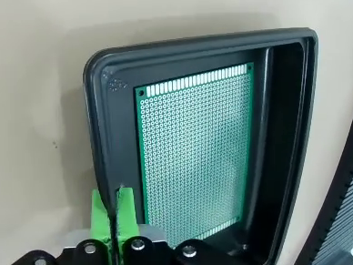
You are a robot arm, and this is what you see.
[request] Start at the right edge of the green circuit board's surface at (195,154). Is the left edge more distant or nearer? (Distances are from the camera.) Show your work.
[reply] Normal (right, down, forward): [0.55, 0.36, -0.75]
Result: Nearer
